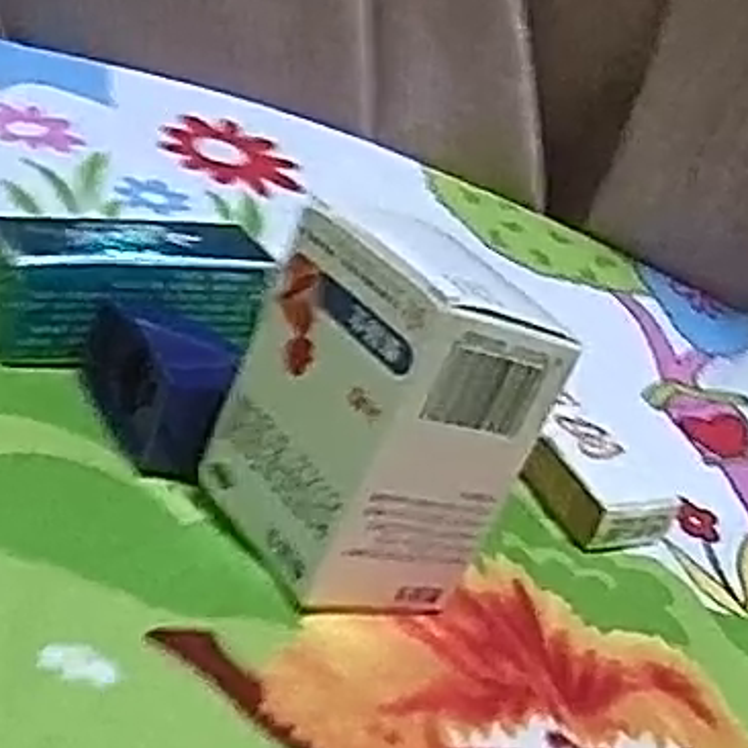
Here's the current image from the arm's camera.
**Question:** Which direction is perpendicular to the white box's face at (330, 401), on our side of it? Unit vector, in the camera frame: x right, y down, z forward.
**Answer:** x=-0.69, y=-0.05, z=-0.73

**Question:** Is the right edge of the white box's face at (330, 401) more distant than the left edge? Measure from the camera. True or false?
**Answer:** False.

